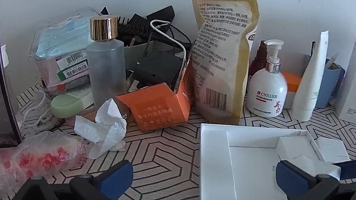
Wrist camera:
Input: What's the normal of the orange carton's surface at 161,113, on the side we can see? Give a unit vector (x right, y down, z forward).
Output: (-0.09, 0.52, -0.85)
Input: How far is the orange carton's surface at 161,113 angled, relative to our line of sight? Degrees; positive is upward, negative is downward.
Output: -35
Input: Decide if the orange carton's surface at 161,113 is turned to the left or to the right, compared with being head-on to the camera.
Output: to the left
